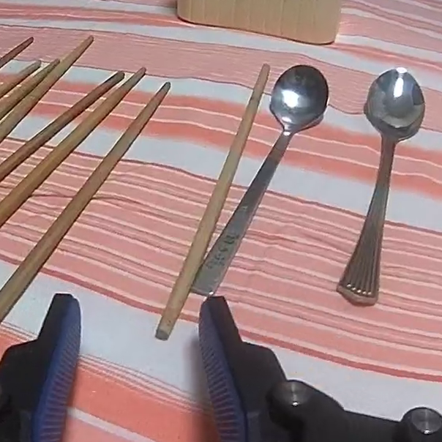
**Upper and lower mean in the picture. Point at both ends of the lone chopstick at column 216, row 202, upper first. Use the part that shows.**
column 266, row 64 and column 160, row 339

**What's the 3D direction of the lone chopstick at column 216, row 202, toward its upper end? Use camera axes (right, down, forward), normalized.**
(0.22, -0.62, 0.75)

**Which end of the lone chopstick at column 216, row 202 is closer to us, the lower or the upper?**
Lower

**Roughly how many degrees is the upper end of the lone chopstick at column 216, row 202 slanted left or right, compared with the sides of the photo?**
Right by 21 deg

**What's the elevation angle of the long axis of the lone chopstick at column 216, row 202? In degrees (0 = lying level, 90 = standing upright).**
0 deg

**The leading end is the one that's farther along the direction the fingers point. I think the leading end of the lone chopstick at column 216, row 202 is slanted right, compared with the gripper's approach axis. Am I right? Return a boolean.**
True

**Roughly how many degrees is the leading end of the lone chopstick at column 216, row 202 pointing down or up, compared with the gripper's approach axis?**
Up by 22 deg

